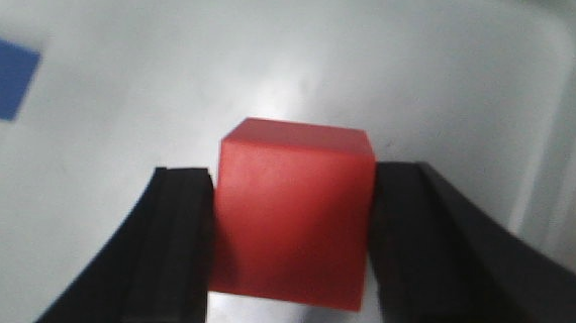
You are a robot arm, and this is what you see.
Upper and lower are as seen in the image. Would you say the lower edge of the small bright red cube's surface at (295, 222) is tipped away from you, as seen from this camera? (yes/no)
Yes
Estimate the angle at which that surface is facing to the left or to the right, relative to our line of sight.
To the left by 4°
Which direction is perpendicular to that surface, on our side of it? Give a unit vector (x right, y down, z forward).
x=-0.09, y=0.25, z=-0.96
